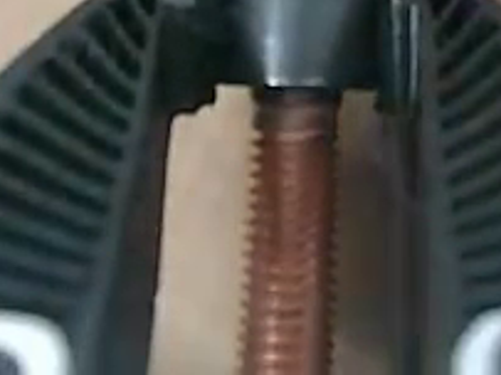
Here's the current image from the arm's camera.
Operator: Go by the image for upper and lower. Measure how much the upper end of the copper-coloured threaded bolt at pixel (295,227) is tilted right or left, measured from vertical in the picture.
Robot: right by 4°
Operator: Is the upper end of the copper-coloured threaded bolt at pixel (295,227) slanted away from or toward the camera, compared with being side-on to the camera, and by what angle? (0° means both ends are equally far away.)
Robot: 0°
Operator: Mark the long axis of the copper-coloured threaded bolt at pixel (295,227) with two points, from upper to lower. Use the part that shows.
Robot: (304,92) and (285,374)
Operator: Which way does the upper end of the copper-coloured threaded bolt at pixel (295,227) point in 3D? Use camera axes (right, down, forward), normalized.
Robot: [0.07, -1.00, 0.02]
